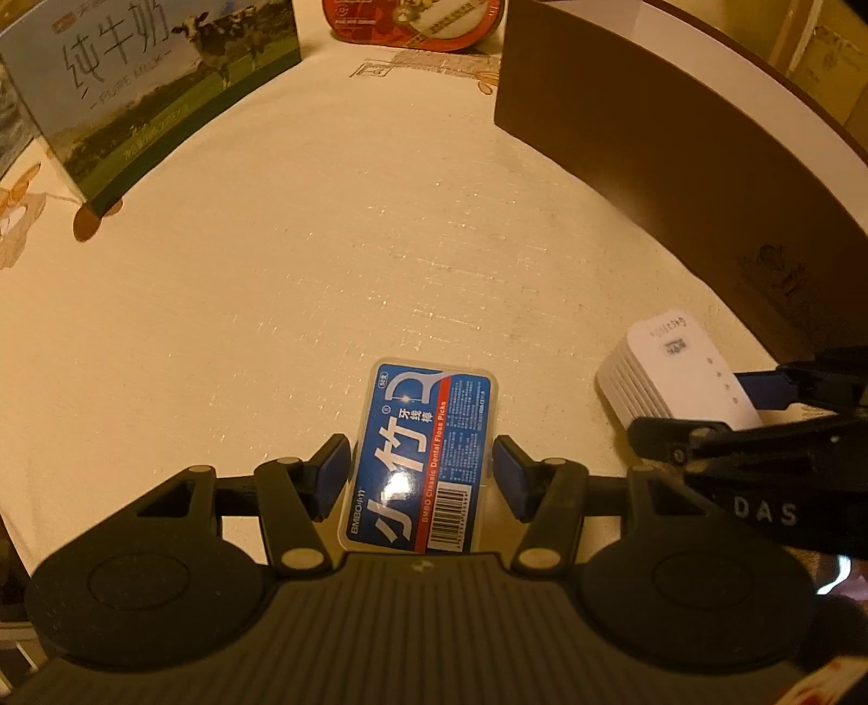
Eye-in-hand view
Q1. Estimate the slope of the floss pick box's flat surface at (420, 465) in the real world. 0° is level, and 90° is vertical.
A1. 3°

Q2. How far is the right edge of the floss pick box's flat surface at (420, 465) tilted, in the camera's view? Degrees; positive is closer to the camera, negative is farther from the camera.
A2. 2

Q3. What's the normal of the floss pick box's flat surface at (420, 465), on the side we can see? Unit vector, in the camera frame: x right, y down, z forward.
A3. (-0.01, -0.39, -0.92)

